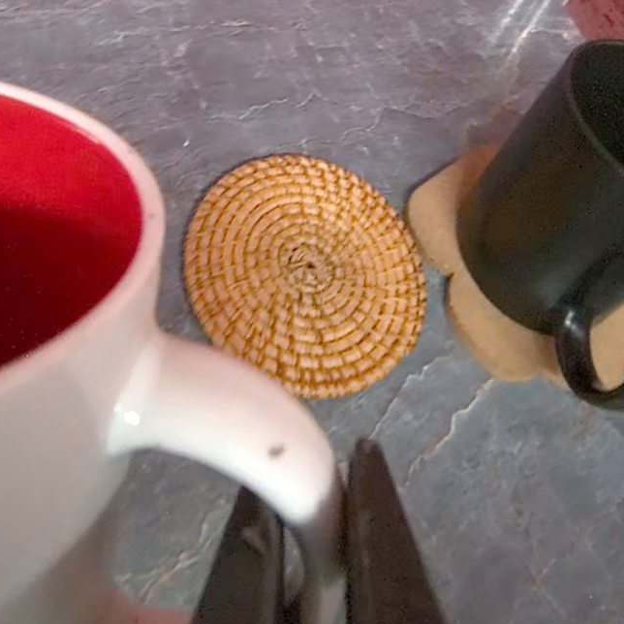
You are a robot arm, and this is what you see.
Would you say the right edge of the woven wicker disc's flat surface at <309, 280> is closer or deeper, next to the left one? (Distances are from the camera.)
deeper

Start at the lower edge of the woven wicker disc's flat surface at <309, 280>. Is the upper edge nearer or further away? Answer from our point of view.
further away

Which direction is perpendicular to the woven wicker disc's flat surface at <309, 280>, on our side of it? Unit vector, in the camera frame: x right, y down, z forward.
x=0.26, y=-0.42, z=-0.87

